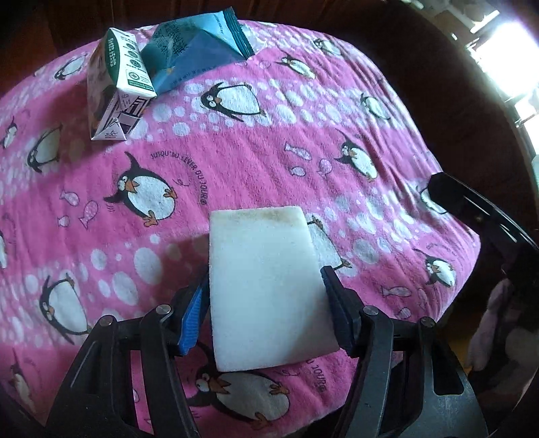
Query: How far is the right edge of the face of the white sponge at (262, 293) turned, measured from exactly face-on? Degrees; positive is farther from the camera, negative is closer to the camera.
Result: 3
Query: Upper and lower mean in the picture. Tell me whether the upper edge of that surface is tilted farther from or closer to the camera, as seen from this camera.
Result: Farther.
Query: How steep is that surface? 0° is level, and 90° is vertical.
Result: 23°.
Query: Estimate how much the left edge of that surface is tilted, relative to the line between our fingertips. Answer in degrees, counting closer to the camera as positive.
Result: 3
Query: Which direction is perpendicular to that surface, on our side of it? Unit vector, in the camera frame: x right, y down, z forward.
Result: [0.08, -0.56, -0.83]
